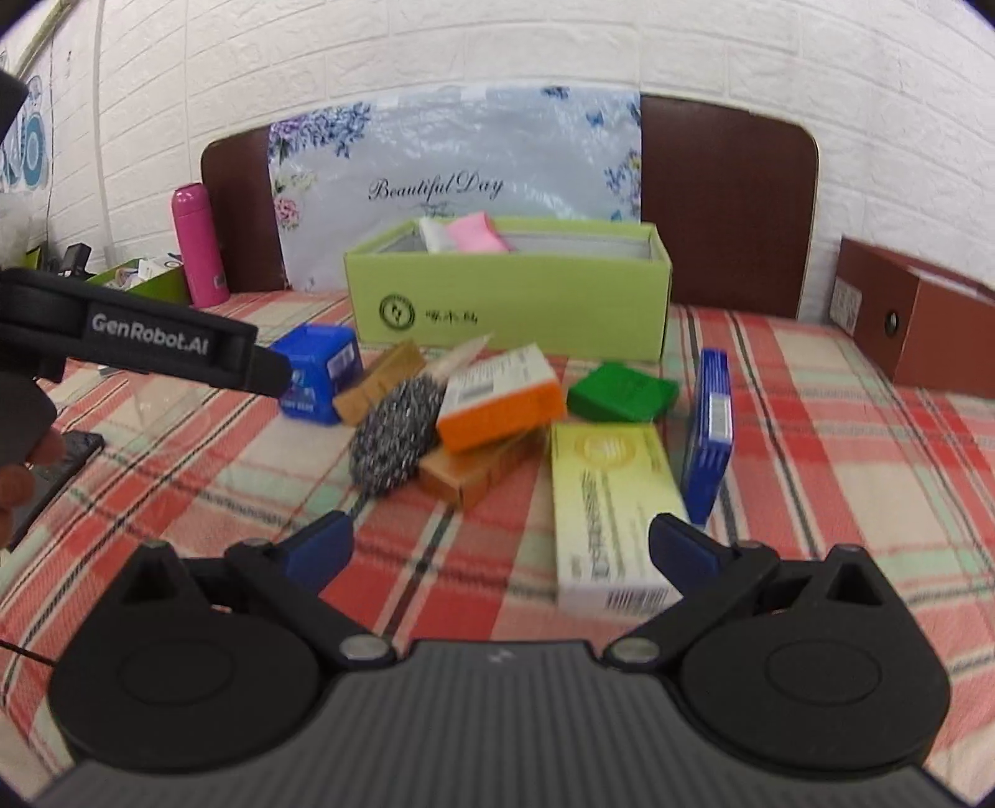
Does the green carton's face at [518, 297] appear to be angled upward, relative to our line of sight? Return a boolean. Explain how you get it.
Normal (right, down, forward): [-0.23, 0.56, -0.80]
Result: False
